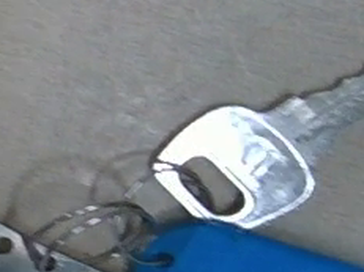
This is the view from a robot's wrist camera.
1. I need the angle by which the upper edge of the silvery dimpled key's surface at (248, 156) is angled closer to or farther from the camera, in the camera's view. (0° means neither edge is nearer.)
closer to the camera by 24°
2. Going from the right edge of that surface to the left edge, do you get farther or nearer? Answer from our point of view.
nearer
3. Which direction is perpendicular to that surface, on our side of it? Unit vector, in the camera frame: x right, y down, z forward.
x=0.32, y=0.36, z=-0.88
